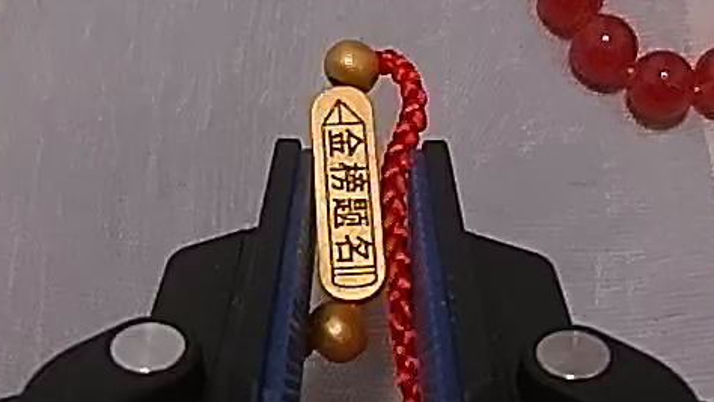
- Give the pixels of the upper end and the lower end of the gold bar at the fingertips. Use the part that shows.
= [347, 86] and [346, 302]
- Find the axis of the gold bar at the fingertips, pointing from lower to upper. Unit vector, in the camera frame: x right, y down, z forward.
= x=0.00, y=-0.86, z=0.51
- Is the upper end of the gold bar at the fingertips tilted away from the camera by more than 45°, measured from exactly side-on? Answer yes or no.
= no
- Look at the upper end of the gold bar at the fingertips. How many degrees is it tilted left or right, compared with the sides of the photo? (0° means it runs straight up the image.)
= 0°
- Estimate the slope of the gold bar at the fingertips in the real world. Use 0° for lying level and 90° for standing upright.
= 10°
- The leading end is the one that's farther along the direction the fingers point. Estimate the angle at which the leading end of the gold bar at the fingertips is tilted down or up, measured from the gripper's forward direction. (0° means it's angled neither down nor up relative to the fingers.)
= up by 29°
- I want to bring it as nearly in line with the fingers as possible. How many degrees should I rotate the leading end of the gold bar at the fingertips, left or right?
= turn it right by 1°
